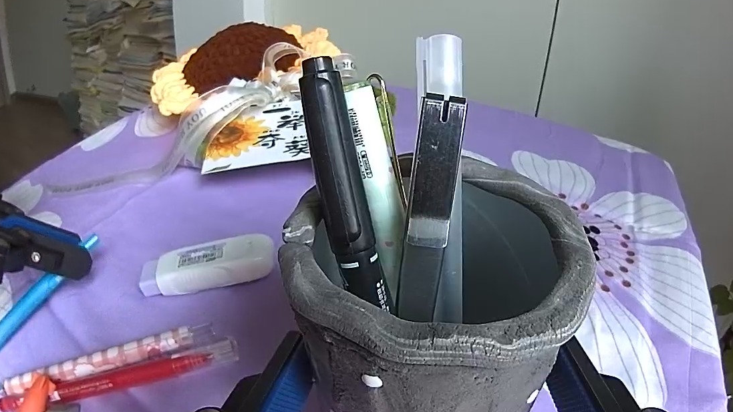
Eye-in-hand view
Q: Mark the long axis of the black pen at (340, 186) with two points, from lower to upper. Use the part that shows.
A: (372, 315) and (314, 57)
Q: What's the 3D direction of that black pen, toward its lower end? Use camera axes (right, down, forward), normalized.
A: (0.21, 0.95, 0.25)
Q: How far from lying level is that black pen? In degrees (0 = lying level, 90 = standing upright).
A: 67 deg
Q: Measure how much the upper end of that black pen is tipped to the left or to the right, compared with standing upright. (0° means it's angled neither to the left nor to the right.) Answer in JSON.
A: {"direction": "left", "degrees": 12}
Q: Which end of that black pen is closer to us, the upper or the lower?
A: Upper
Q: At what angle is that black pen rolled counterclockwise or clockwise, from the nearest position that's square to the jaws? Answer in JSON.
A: {"direction": "CCW", "degrees": 10}
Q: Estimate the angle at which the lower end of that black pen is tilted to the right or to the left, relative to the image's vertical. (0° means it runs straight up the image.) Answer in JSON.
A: {"direction": "right", "degrees": 13}
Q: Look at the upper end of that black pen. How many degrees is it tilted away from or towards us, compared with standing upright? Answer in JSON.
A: {"direction": "away", "degrees": 20}
